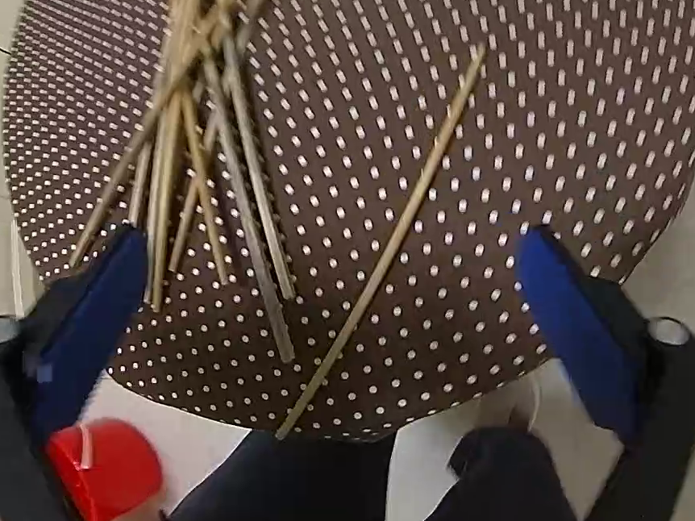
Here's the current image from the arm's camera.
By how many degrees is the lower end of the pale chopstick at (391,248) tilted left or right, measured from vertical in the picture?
27 deg left
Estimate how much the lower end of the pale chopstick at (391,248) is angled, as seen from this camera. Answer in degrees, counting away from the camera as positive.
4
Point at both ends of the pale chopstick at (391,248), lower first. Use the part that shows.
(283,439) and (484,46)
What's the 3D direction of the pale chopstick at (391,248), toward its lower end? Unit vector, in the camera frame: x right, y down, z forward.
[-0.45, 0.88, 0.12]
